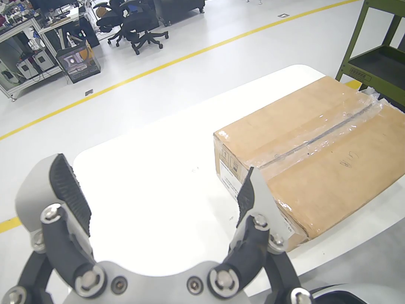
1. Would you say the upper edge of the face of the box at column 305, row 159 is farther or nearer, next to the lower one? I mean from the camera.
Farther.
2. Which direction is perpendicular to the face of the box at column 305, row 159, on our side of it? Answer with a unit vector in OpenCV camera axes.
[-0.06, -0.62, -0.79]
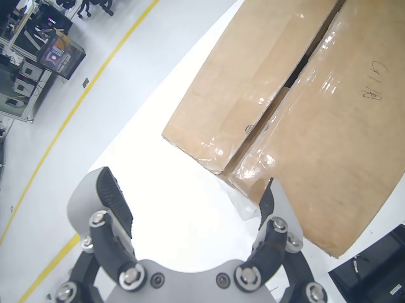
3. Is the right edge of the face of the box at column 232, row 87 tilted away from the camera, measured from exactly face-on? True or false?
False.
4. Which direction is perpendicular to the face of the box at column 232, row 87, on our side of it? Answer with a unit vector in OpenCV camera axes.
[-0.43, -0.24, -0.87]
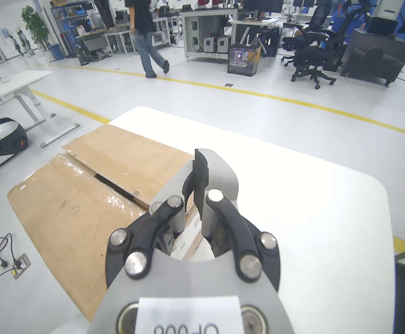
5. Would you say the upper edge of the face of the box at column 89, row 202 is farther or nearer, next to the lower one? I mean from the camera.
Farther.
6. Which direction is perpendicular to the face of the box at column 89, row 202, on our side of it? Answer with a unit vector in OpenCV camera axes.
[-0.05, -0.64, -0.77]
